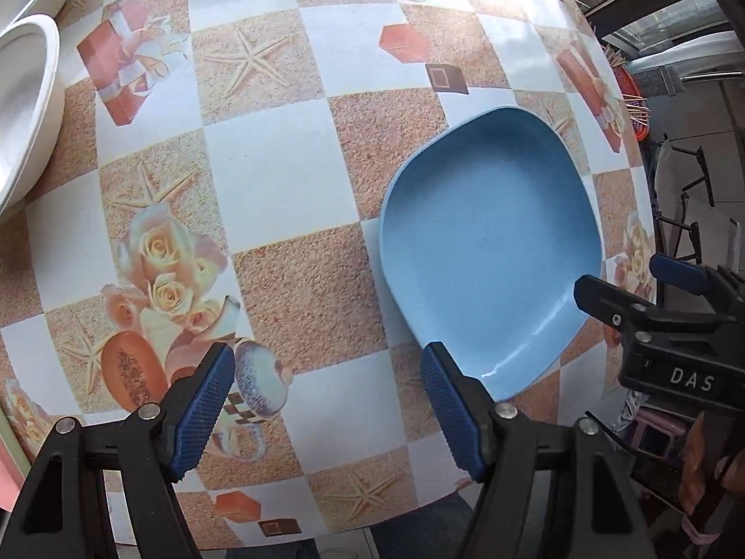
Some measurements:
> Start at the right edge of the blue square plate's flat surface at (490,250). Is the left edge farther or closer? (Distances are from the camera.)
closer
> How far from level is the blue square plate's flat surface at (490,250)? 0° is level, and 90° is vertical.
1°
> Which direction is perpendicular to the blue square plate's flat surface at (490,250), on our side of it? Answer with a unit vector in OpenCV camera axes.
[0.26, 0.13, -0.96]
